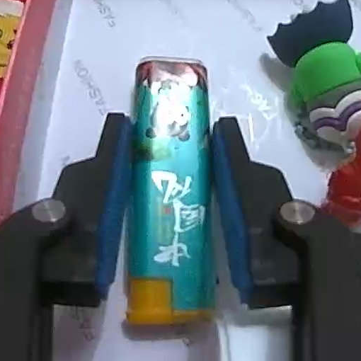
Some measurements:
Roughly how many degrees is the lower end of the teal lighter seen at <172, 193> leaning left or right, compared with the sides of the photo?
1° left.
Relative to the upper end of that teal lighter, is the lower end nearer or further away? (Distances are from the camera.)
Nearer.
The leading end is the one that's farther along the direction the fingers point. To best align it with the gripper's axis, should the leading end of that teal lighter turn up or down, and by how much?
Turn it 38° down.
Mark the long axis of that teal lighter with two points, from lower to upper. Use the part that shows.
<168, 326> and <174, 58>
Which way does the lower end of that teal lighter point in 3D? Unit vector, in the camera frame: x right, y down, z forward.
[-0.01, 0.97, -0.26]
